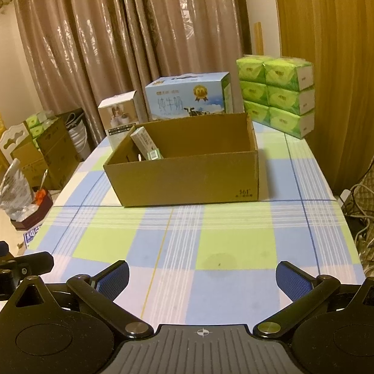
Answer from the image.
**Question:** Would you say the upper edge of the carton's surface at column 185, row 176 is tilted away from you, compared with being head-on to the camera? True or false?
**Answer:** False.

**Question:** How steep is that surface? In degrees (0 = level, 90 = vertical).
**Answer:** 89°.

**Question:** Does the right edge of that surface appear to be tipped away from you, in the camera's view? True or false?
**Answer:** False.

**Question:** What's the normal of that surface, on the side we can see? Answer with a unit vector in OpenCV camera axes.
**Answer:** (-0.14, 0.65, -0.75)

